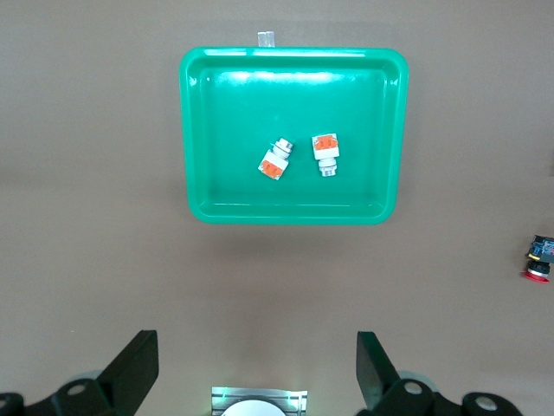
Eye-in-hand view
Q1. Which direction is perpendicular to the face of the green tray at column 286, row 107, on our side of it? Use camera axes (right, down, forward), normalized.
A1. [-0.01, 0.27, -0.96]

